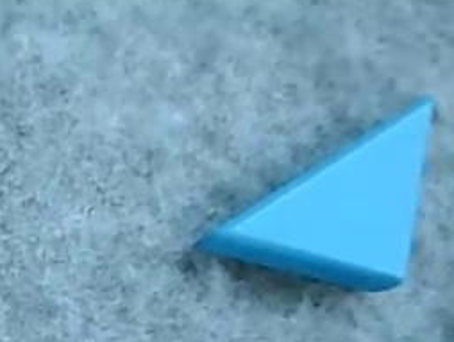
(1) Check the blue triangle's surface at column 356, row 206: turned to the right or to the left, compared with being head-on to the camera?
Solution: To the right.
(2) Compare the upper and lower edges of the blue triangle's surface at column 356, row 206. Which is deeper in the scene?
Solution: The upper edge.
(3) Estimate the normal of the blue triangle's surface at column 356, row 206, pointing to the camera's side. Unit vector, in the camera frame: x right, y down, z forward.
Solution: x=0.44, y=-0.31, z=-0.84
